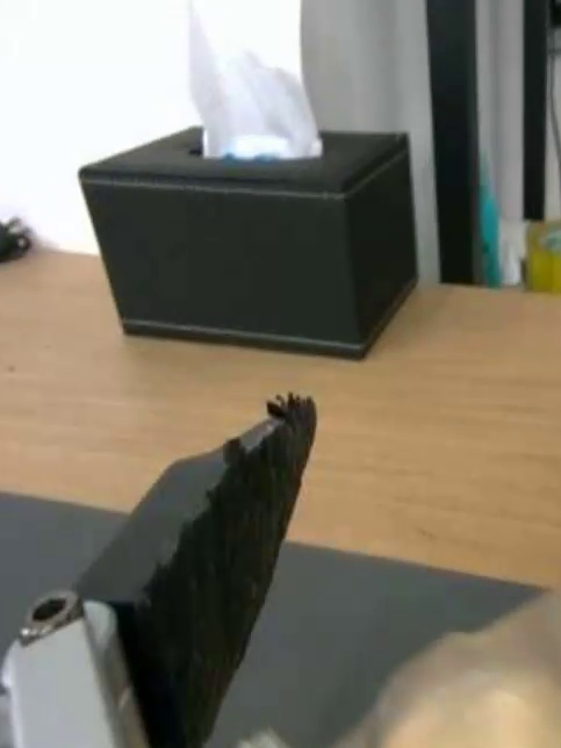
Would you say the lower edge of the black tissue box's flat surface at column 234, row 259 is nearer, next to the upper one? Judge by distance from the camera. No.
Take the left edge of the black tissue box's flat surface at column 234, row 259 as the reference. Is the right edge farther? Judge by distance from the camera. No.
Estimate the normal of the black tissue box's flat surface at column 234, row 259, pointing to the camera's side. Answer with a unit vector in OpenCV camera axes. [-0.50, 0.49, -0.72]
